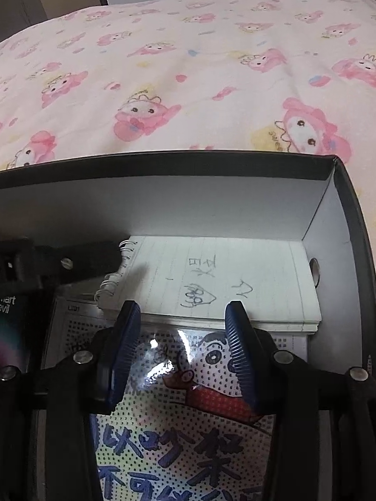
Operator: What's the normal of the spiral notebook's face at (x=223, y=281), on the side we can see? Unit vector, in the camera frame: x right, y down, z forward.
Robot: (-0.09, -0.69, -0.71)
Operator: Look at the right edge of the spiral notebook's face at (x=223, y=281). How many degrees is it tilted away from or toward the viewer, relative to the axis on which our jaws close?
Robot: toward by 6°
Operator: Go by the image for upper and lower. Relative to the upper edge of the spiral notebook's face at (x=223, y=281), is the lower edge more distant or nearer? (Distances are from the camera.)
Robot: nearer
